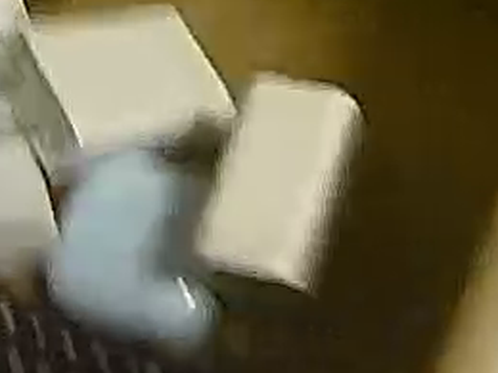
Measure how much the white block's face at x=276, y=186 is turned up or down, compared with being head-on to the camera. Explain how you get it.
Normal (right, down, forward): [-0.11, -0.30, -0.95]
Result: up by 17°

